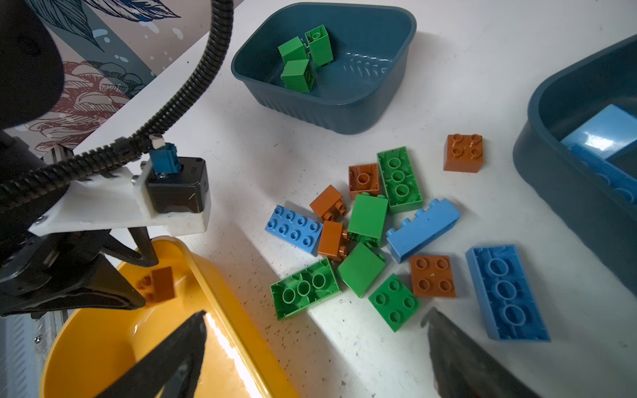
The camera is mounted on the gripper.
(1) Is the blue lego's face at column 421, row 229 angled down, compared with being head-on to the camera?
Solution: no
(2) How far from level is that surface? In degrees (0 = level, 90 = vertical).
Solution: 1 degree
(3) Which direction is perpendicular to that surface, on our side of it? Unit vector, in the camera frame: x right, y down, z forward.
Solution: [-0.28, -0.44, -0.86]
